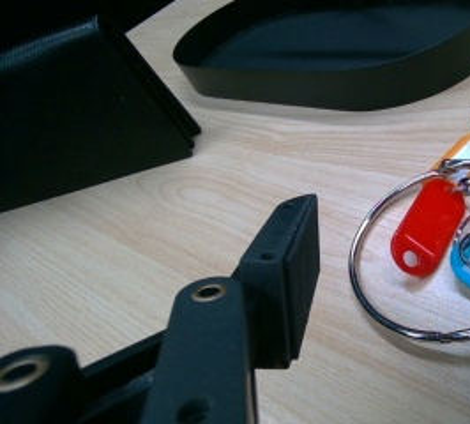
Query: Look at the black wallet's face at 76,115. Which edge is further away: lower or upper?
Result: lower
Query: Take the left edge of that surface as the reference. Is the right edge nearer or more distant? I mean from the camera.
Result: nearer
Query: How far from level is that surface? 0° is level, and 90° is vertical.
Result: 85°
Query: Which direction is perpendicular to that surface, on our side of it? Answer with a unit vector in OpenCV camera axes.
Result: x=-0.14, y=0.66, z=-0.74
